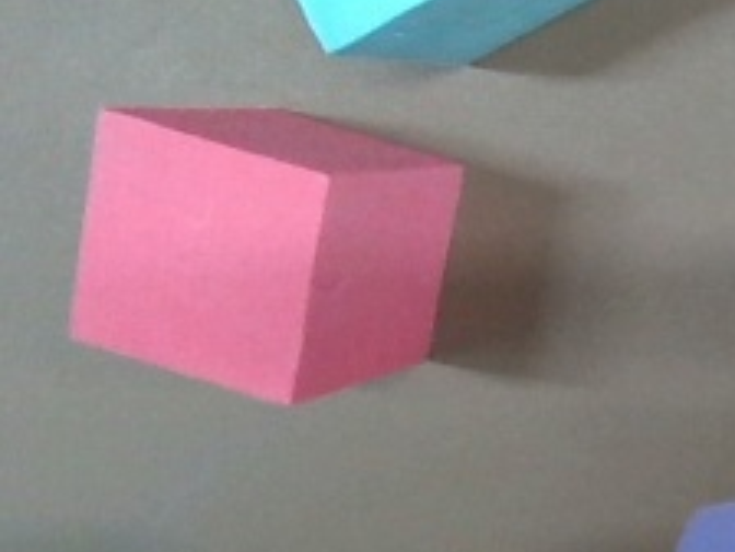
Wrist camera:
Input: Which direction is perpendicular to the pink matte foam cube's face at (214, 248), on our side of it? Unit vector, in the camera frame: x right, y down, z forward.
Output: x=-0.54, y=0.13, z=-0.83
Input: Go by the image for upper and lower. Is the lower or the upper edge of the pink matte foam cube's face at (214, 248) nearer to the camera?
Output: The upper edge
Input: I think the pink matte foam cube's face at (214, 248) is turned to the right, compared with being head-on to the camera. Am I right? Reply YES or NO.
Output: NO
